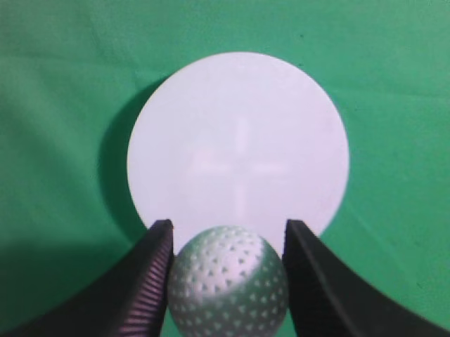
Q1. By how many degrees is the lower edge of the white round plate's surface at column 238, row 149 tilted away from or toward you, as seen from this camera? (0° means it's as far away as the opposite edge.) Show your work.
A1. Normal (right, down, forward): [0.03, 0.19, -0.98]
Result: 8° away

